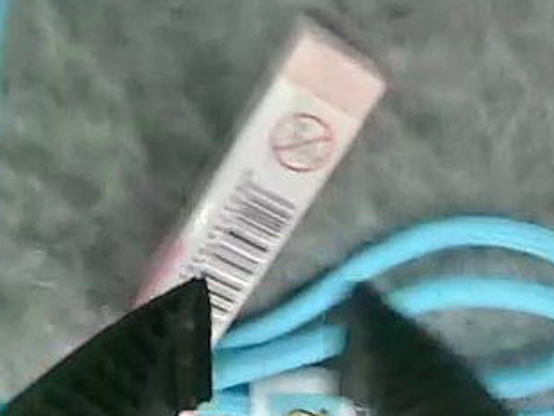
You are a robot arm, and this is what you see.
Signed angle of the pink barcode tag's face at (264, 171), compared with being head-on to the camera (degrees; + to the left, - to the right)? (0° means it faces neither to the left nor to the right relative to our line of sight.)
0
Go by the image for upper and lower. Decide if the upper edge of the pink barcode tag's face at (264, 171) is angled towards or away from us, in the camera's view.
towards
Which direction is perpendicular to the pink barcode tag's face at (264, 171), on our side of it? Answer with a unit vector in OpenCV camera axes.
[0.02, 0.44, -0.90]
